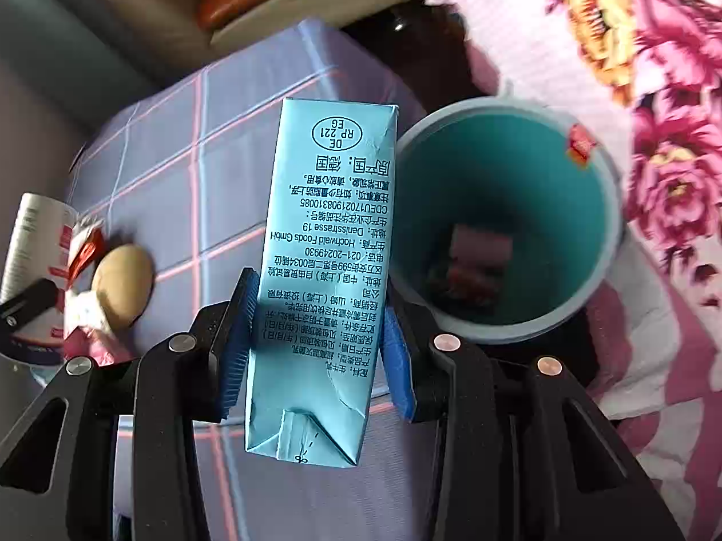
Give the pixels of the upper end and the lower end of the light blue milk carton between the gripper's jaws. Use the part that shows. column 338, row 98 and column 299, row 464
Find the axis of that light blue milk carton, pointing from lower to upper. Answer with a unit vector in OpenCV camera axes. x=0.09, y=-1.00, z=0.00
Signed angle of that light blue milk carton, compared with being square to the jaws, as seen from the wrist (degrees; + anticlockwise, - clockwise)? -7
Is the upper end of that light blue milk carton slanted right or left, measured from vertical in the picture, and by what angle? 6° right
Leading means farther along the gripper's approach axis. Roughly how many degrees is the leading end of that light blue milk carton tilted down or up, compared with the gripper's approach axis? 63° up
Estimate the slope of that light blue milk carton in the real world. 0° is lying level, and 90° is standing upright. 14°
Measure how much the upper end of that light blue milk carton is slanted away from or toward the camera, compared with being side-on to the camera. 3° toward
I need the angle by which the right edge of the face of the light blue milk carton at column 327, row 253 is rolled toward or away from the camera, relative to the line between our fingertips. 10° toward
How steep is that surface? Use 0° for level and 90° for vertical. 24°
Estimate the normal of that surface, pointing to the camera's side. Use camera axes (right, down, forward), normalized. x=-0.04, y=0.00, z=-1.00
